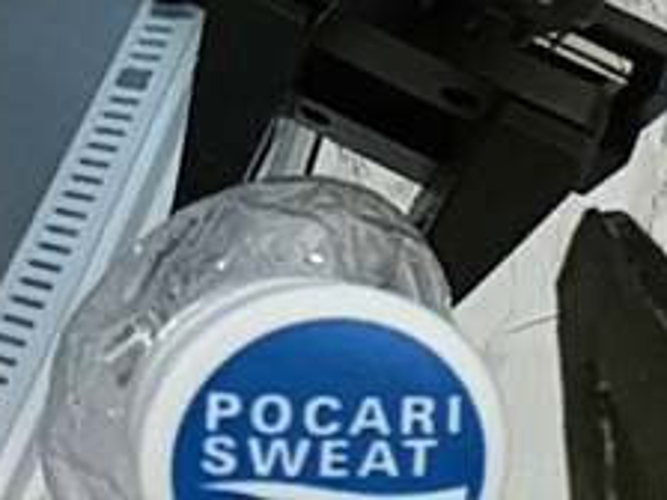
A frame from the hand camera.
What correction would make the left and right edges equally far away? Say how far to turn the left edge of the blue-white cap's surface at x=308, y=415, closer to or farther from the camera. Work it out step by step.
Normal (right, down, forward): [0.17, -0.01, -0.99]
Result: Turn it 9 degrees farther from the camera.
